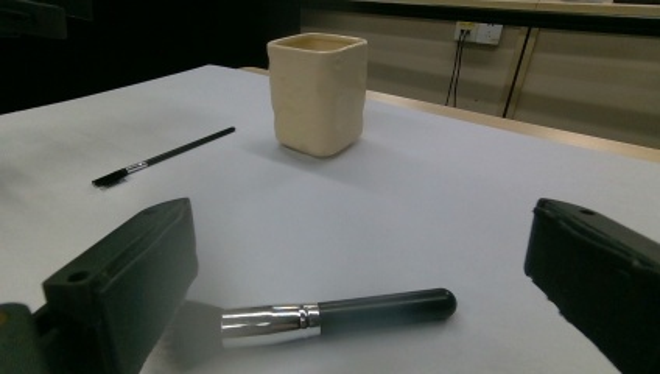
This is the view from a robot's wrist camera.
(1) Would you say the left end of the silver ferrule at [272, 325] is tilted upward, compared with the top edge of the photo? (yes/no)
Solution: no
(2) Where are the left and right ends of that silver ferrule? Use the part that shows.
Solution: [222, 333] and [319, 318]
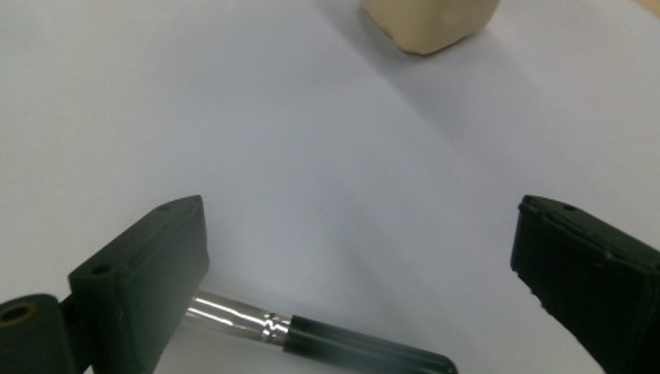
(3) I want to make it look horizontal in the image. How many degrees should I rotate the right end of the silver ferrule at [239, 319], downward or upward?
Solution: turn it 17 degrees up
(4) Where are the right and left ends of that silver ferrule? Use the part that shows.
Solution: [286, 333] and [189, 304]
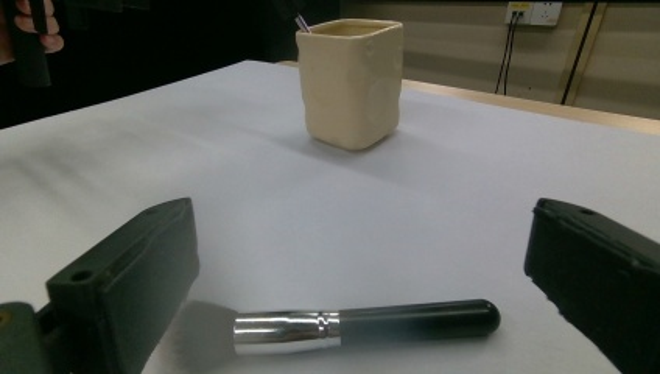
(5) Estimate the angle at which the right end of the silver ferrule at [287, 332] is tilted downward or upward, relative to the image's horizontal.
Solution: 3 degrees up
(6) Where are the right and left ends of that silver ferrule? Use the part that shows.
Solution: [339, 330] and [233, 335]
